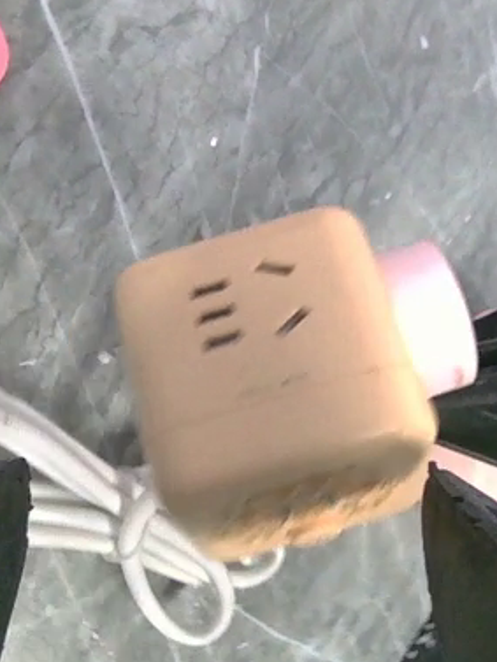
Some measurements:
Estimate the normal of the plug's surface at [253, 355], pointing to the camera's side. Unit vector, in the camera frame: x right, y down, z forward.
x=-0.13, y=-0.45, z=-0.88

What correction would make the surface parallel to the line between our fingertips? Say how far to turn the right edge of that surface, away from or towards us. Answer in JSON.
{"turn": "away", "degrees": 7}

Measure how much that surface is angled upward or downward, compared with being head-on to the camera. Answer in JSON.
{"direction": "up", "degrees": 25}

